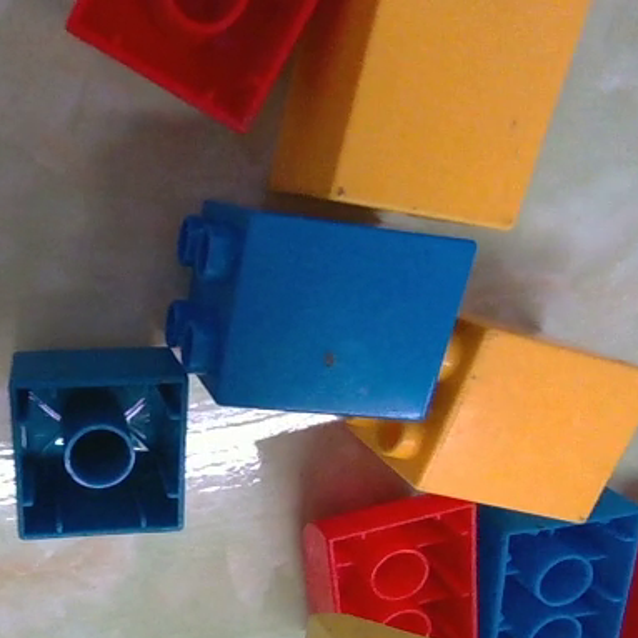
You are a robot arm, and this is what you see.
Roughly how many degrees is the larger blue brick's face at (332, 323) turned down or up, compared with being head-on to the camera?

Down by 15°

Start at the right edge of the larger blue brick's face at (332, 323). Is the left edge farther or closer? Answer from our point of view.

Closer

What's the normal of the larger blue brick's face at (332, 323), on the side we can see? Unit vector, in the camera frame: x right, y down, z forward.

x=0.36, y=0.24, z=-0.90

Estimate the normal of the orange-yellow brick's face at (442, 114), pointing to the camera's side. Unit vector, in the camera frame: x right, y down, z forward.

x=0.37, y=0.23, z=-0.90

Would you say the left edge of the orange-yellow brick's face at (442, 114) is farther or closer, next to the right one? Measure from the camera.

Closer

